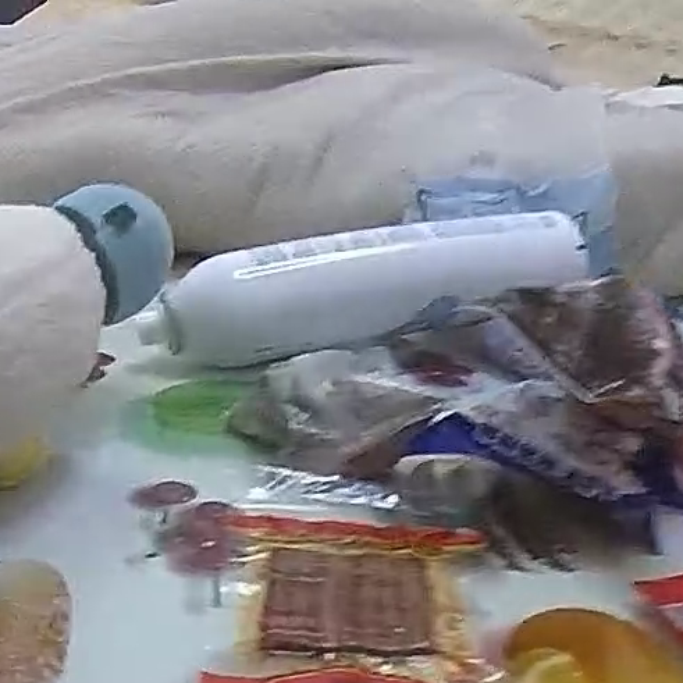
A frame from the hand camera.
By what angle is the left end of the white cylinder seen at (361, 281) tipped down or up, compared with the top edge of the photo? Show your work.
Ends: left (143, 344); right (583, 237)
Result: 14° down.
